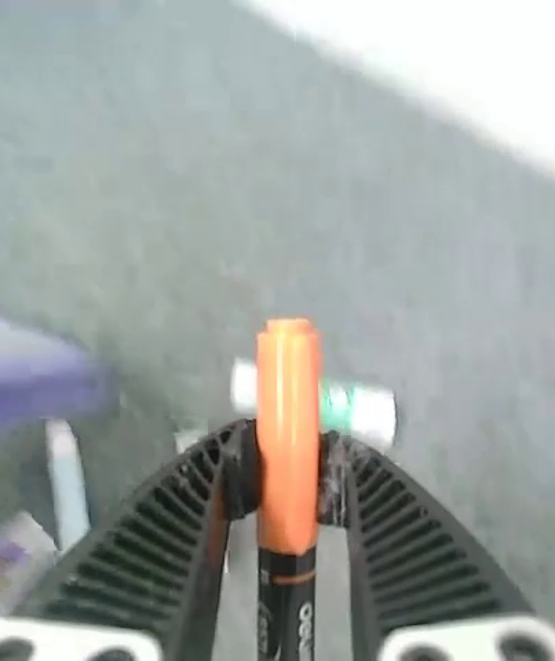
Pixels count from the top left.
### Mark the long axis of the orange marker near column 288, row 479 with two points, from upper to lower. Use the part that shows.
column 291, row 319 and column 284, row 660

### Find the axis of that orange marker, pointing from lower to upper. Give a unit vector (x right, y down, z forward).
x=0.02, y=-1.00, z=0.00

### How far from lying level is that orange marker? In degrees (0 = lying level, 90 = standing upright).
30°

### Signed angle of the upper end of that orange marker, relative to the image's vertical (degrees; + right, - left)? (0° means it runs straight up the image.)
1

